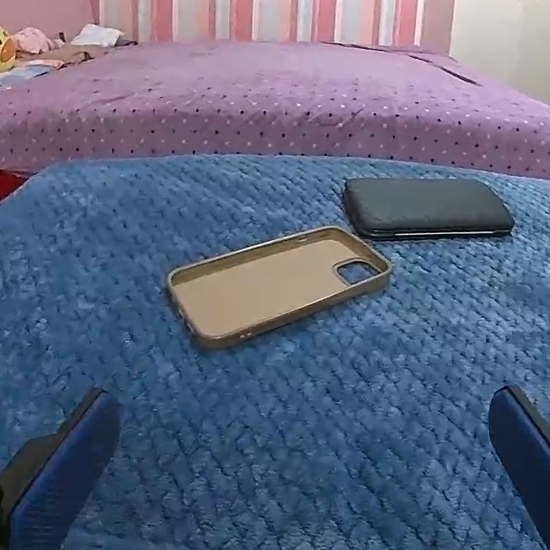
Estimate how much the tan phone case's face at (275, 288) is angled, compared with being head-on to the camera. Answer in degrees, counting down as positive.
-53
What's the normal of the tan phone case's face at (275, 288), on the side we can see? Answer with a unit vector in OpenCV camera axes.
(0.04, -0.81, -0.58)
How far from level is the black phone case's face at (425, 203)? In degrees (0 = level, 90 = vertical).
10 degrees
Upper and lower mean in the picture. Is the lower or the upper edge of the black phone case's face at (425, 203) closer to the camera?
the lower edge
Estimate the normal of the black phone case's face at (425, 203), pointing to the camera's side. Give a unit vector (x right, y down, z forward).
(0.02, -0.73, -0.68)
